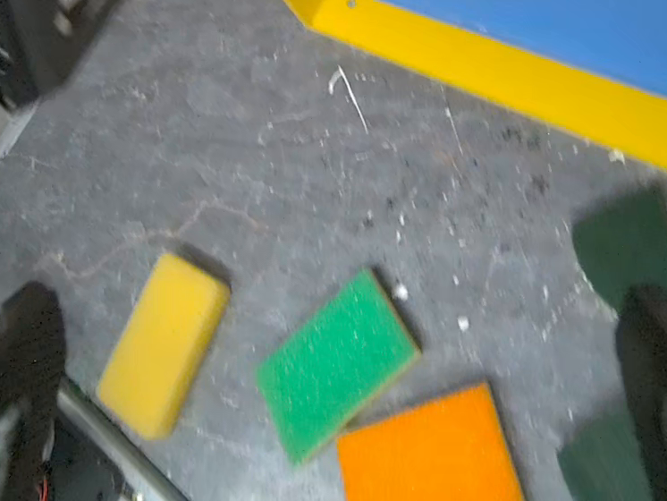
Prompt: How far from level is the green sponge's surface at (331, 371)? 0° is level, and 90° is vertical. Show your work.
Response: Normal (right, down, forward): x=-0.36, y=-0.16, z=-0.92
Up: x=-0.36, y=-0.16, z=-0.92
Result: 0°

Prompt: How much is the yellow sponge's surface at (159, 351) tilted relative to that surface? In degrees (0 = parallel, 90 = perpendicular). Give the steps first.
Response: Normal (right, down, forward): x=-0.33, y=-0.15, z=-0.93
Other normal: x=-0.36, y=-0.16, z=-0.92
Result: 2°

